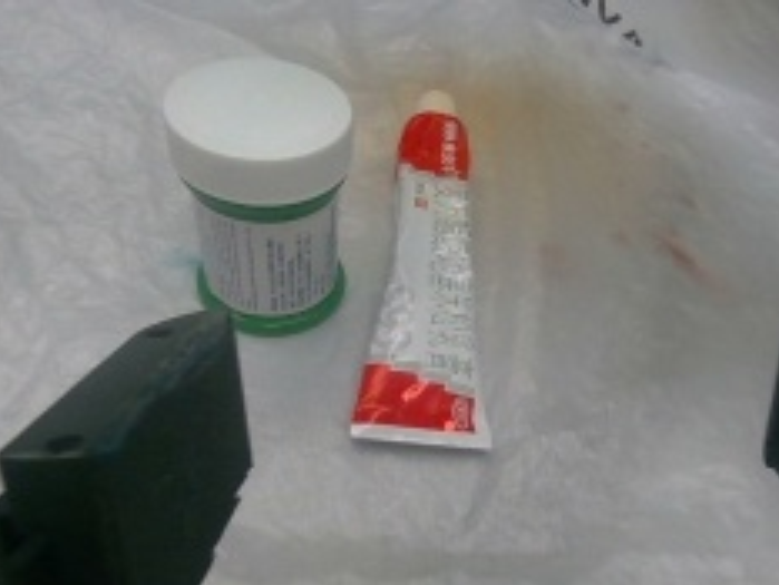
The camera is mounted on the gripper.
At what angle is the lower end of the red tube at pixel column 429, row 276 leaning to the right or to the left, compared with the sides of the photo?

to the left by 4 degrees

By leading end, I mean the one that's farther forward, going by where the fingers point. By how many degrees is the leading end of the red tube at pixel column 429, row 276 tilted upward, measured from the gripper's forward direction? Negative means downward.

41

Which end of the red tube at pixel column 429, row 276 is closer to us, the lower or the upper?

the lower end

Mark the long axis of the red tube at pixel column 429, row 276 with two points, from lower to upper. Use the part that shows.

column 417, row 445 and column 442, row 95

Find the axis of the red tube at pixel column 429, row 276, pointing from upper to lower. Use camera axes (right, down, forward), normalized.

x=-0.09, y=0.77, z=-0.64

